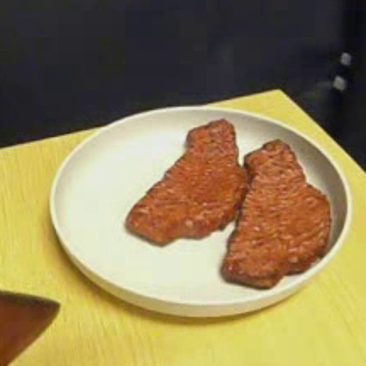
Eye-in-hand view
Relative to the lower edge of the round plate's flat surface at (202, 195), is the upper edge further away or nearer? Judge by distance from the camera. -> further away
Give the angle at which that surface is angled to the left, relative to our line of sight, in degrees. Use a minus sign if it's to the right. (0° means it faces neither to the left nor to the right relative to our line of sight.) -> 5
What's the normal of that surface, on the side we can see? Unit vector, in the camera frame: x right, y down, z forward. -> x=-0.09, y=-0.70, z=-0.71
